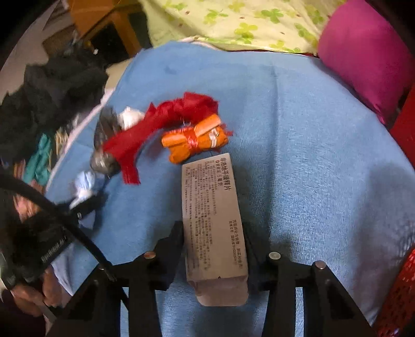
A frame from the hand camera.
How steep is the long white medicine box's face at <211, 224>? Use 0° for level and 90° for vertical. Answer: 4 degrees
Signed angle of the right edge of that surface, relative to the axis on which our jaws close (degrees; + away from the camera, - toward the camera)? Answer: -15
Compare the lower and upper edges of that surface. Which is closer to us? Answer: the lower edge
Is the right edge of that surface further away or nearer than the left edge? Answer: nearer
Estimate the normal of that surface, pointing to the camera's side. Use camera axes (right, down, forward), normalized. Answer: [-0.28, -0.60, -0.75]
